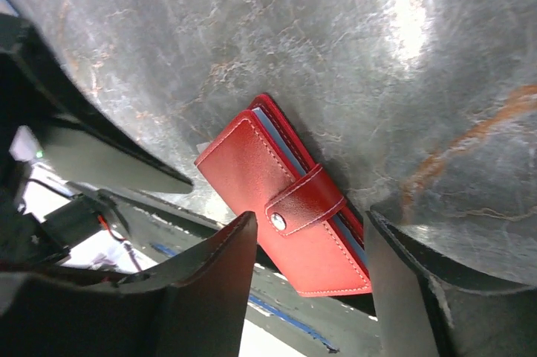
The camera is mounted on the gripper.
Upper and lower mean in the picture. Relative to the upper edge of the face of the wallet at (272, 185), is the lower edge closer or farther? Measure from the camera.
farther
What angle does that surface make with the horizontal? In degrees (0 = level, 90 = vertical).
5°
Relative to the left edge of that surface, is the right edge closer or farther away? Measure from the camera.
closer
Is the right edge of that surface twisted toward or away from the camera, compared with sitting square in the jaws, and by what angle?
toward by 33°
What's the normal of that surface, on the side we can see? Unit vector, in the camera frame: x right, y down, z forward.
(-0.63, 0.47, -0.62)
